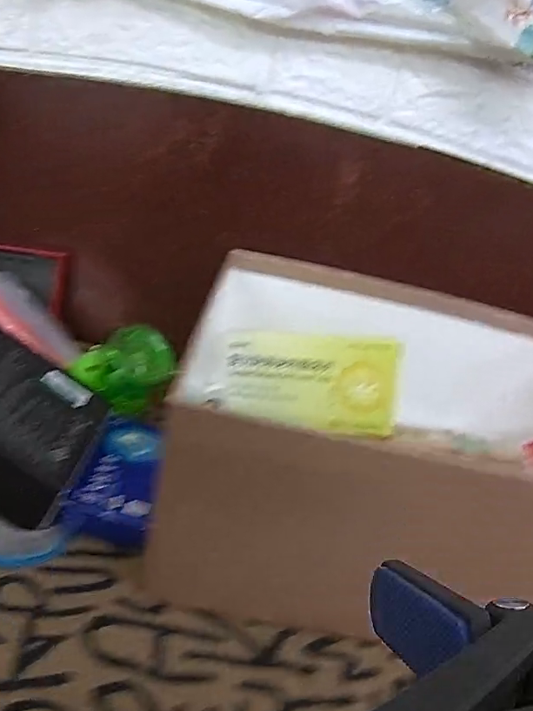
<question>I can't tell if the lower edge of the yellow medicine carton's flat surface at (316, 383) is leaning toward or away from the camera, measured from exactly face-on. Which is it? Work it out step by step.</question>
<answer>Normal (right, down, forward): x=-0.09, y=0.15, z=-0.99
Result: Away from the camera.</answer>
